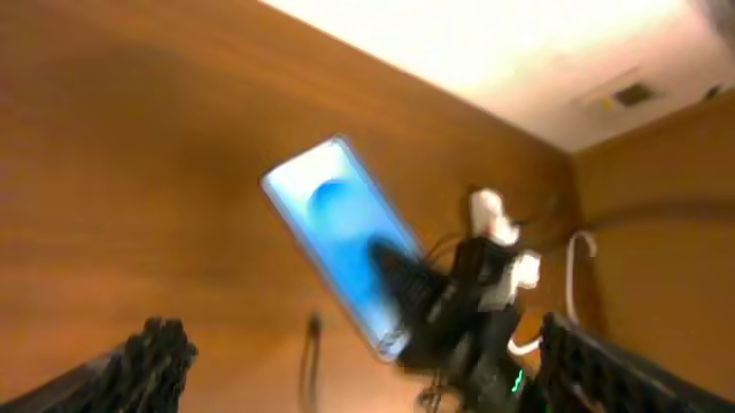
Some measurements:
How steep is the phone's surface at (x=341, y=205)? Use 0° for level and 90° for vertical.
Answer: 13°
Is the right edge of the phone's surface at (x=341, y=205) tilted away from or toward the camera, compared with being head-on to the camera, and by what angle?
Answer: 19° away from the camera
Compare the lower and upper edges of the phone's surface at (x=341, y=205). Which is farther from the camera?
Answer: The upper edge
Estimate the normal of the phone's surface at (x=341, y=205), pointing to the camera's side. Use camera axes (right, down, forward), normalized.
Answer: (0.36, -0.36, -0.86)
